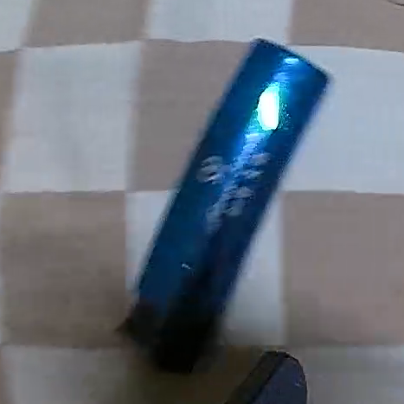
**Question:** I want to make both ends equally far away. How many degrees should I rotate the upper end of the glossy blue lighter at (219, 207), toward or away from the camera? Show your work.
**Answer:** Ends: upper (298, 55); lower (157, 365)
Axis, lower to upper (right, down, forward): (0.44, -0.90, 0.00)
Result: 0°

